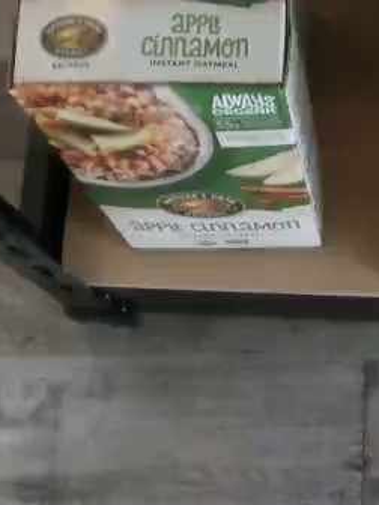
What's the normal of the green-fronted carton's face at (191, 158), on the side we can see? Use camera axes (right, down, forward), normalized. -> (-0.05, 0.93, -0.35)
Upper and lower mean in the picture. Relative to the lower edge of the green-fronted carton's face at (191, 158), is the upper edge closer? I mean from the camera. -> yep
